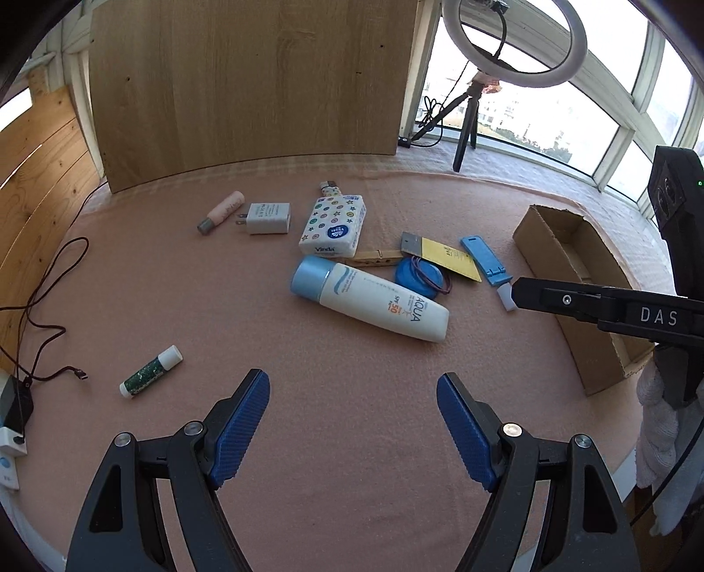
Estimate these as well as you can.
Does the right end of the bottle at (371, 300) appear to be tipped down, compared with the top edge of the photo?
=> Yep.
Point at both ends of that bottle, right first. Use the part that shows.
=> (448, 329) and (295, 270)
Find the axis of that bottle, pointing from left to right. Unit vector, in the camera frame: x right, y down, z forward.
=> x=0.93, y=0.36, z=-0.06
